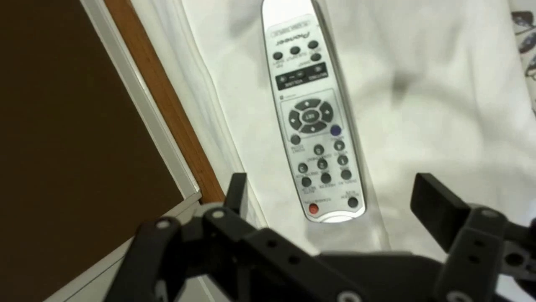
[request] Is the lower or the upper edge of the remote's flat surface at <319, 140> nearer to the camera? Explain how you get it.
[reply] Normal (right, down, forward): (-0.26, 0.23, -0.94)
Result: The upper edge
